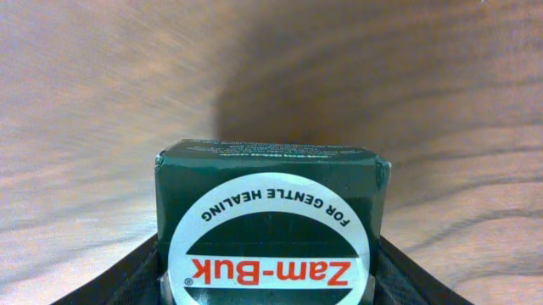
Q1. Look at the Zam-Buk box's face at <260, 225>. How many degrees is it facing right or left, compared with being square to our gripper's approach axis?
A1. Right by 3°

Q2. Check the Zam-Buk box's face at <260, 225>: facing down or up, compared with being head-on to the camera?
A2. Down

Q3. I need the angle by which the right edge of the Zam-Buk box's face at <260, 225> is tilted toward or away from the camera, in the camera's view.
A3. Away from the camera by 1°

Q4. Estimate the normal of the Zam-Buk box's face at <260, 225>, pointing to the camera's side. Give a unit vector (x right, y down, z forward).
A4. [0.05, 0.16, -0.99]

